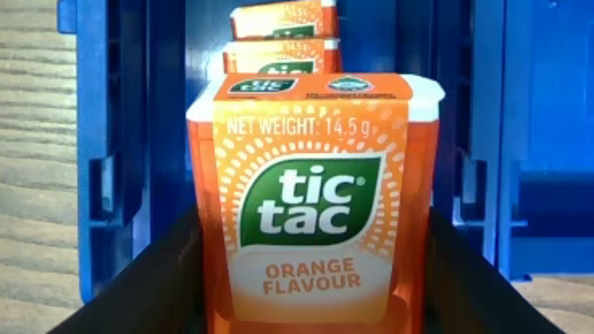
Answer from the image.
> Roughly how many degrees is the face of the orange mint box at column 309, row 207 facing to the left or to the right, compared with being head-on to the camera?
1° to the right
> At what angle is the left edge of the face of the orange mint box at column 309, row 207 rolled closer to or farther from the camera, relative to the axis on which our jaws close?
4° closer to the camera
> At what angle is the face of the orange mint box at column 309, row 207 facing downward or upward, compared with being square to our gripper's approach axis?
17° upward
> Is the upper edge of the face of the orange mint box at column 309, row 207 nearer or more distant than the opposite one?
Nearer
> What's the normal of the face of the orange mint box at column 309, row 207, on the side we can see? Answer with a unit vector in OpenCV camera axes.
(-0.01, 0.39, -0.92)
